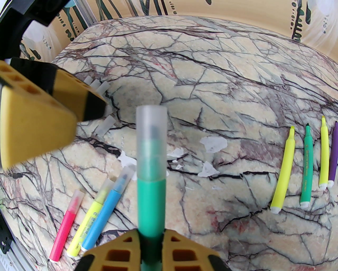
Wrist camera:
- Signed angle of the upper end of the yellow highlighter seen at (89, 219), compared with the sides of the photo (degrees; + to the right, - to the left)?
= 28
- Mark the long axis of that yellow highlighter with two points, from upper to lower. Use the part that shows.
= (110, 179) and (69, 257)
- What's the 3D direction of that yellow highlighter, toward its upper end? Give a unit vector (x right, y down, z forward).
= [0.42, -0.83, 0.38]
